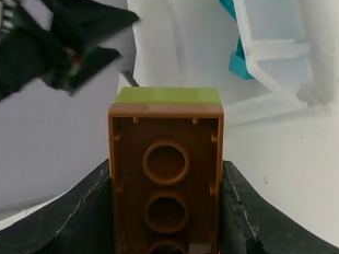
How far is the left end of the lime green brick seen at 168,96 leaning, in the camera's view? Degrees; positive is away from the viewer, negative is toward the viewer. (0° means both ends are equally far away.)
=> 0
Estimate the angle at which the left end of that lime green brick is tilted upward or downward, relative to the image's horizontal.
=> 0°.
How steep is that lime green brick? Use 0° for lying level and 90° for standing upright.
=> 63°.
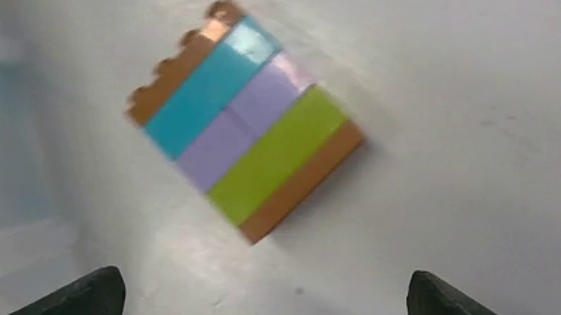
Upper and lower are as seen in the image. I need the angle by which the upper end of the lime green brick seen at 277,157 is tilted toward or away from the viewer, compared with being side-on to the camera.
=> 6° toward the viewer.
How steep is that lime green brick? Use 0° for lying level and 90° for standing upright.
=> 1°.
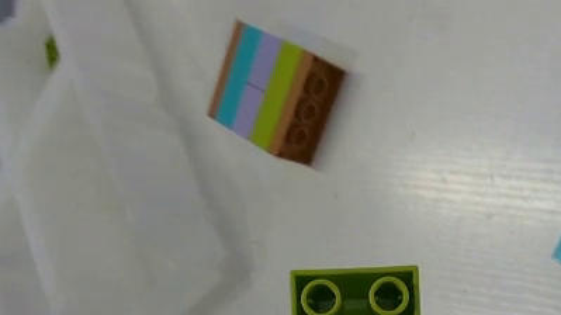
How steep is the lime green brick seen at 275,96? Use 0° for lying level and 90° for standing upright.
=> 0°.
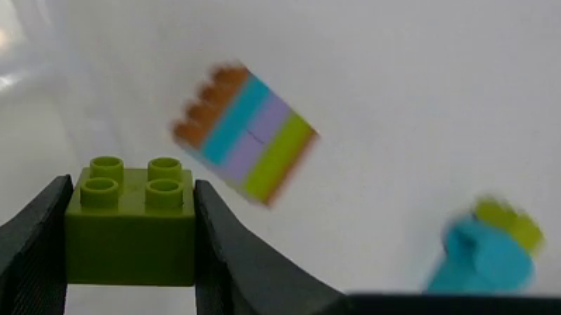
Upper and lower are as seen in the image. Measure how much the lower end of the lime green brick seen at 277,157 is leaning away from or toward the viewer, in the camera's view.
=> 13° toward the viewer.
